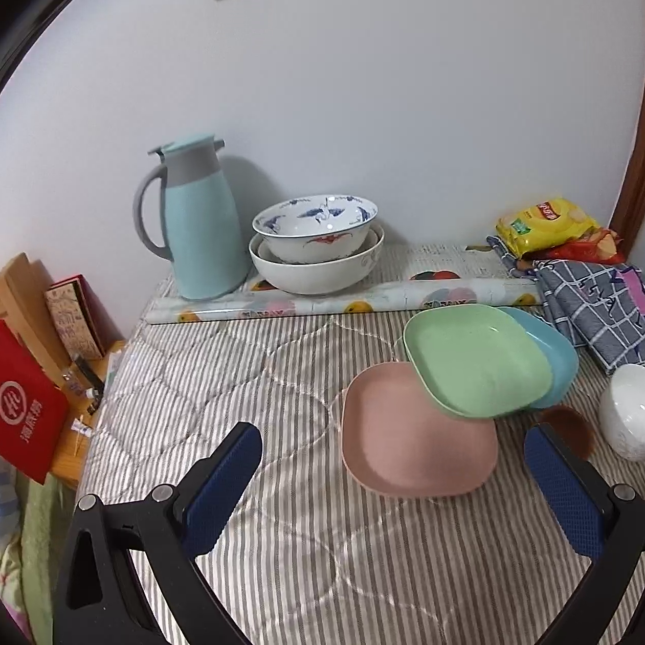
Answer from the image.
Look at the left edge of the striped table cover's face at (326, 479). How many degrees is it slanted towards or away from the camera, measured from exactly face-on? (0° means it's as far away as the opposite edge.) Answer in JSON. {"direction": "away", "degrees": 7}
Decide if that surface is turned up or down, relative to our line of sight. Up.
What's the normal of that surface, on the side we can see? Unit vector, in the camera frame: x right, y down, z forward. [-0.10, -0.73, -0.67]
